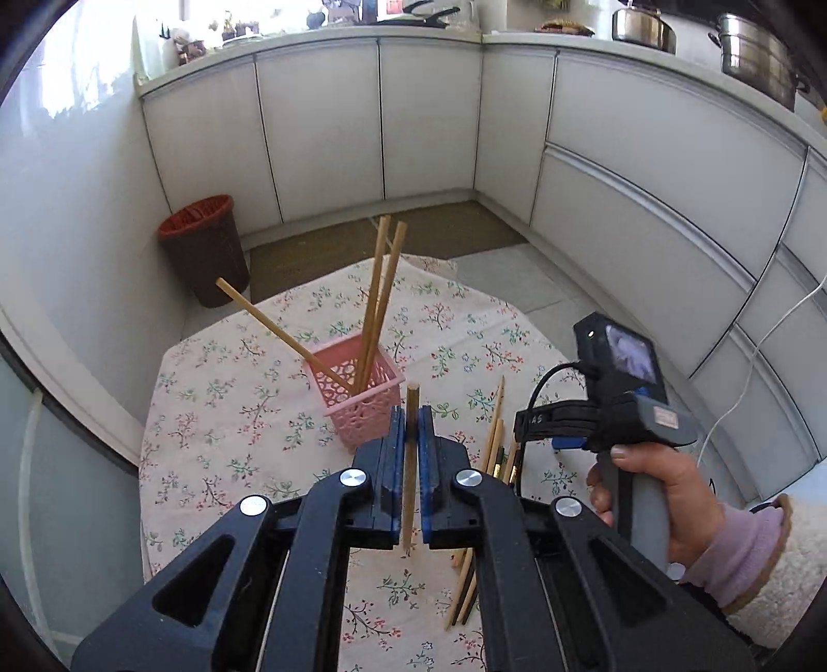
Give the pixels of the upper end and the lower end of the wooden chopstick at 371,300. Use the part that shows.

386,215 and 358,386

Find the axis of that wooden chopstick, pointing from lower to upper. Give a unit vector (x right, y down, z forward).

[0.17, -0.98, -0.12]

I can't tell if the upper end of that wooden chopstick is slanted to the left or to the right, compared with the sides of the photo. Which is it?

To the right.

